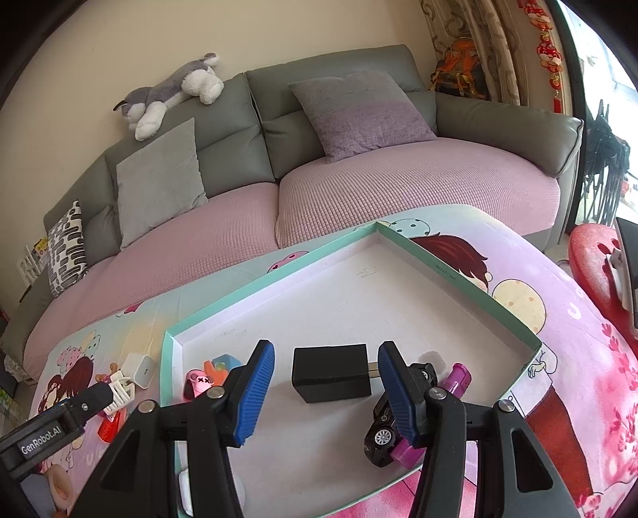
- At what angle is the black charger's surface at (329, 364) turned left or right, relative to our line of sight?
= 8° left.
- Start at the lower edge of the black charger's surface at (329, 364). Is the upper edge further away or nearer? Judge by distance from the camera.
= Further away.
